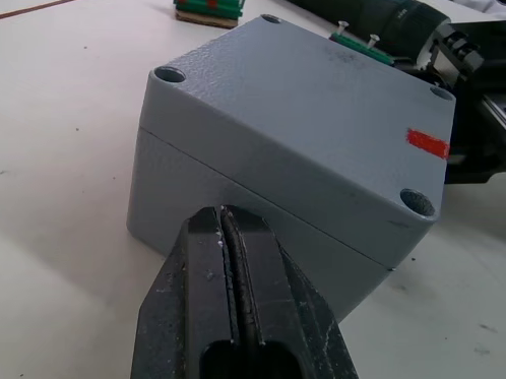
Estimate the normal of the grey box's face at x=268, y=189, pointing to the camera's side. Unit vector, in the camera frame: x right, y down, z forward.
[-0.36, 0.46, -0.81]
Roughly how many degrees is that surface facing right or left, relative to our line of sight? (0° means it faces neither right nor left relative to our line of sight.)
left by 22°
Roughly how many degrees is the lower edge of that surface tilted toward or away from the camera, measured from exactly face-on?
away from the camera by 29°
